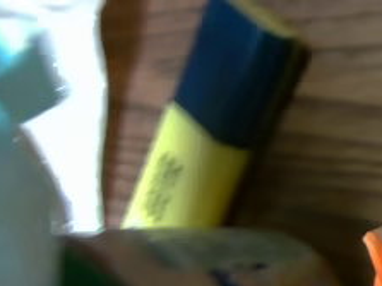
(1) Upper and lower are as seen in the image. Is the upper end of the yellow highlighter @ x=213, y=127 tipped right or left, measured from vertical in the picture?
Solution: Right.
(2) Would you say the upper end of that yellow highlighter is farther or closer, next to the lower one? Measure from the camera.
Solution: Closer.
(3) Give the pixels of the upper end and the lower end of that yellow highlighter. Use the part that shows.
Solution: x=272, y=14 and x=155, y=239
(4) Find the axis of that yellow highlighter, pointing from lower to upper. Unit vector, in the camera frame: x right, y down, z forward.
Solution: x=0.41, y=-0.81, z=-0.42
